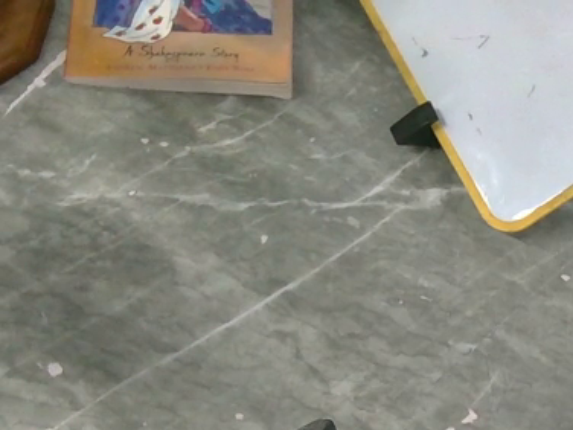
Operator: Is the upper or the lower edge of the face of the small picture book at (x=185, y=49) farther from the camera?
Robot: Upper.
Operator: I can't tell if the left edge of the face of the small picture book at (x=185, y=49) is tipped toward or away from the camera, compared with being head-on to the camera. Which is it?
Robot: Away.
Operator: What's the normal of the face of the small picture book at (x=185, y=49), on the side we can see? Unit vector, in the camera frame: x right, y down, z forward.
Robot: x=-0.15, y=-0.46, z=-0.87
